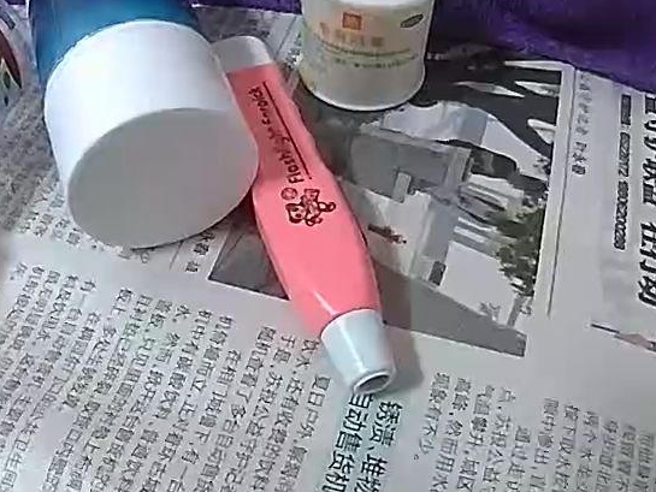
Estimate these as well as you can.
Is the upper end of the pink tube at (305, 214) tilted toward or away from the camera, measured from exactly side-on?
away from the camera
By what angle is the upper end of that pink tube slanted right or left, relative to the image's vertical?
left by 20°
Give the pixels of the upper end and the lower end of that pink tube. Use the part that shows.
(239, 35) and (369, 394)
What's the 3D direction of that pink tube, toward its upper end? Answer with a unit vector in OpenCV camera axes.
(-0.29, -0.80, 0.52)
